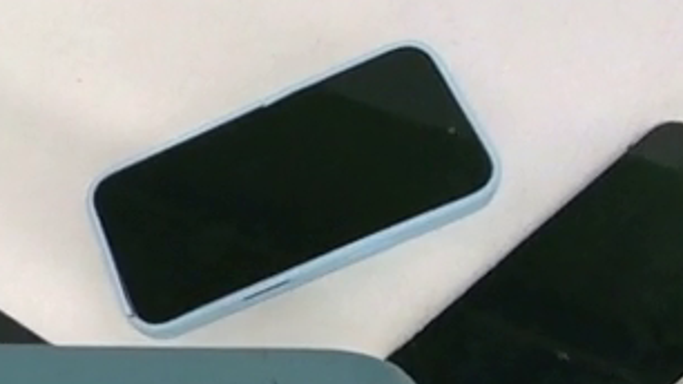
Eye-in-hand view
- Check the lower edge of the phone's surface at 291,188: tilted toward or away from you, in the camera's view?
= toward me
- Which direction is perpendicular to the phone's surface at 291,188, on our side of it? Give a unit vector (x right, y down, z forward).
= (-0.05, -0.41, -0.91)
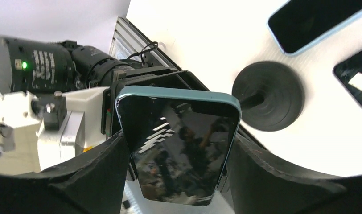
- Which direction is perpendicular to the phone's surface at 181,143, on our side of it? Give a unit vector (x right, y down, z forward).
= (-0.09, 0.55, -0.83)
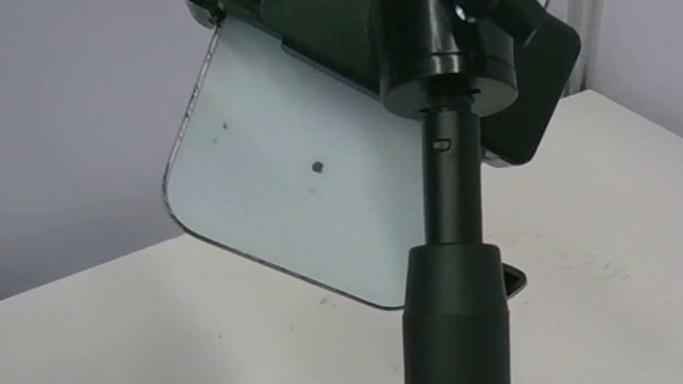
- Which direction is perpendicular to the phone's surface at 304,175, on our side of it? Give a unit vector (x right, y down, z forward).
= (0.01, 0.09, -1.00)
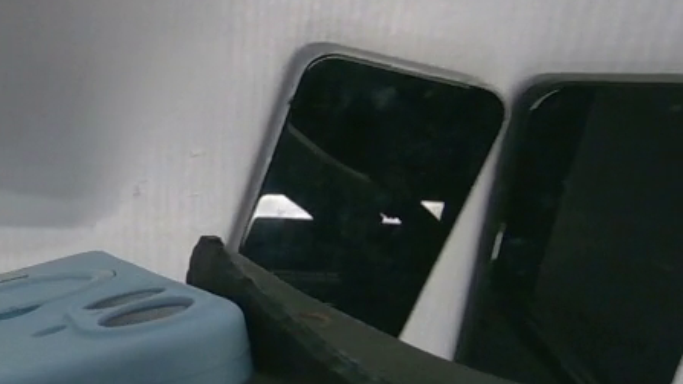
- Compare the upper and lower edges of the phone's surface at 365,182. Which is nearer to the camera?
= the upper edge
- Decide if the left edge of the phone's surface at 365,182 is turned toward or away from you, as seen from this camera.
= toward me
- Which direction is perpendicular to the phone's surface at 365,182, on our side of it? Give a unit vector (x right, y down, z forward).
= (0.24, 0.37, -0.90)
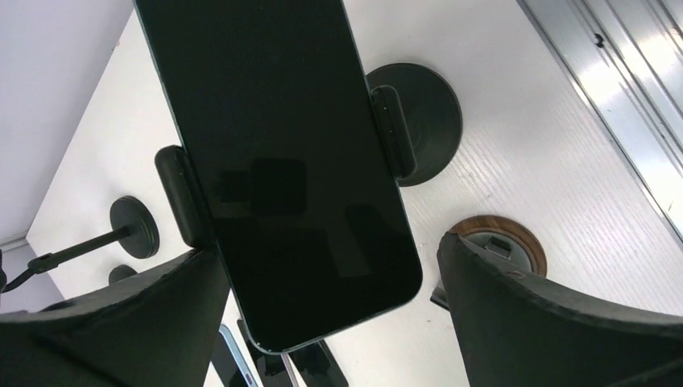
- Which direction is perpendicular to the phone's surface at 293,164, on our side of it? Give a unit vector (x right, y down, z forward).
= (0.20, 0.03, -0.98)
